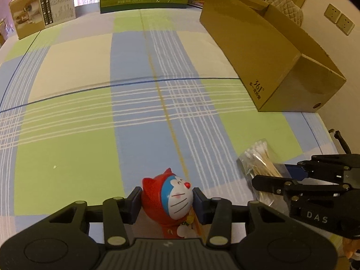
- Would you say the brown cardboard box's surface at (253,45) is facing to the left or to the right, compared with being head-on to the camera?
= Left.
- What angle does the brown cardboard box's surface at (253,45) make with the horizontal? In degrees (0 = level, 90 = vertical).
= 87 degrees.
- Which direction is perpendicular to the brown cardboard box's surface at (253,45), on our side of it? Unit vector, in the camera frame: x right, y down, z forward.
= (-0.96, 0.12, -0.25)
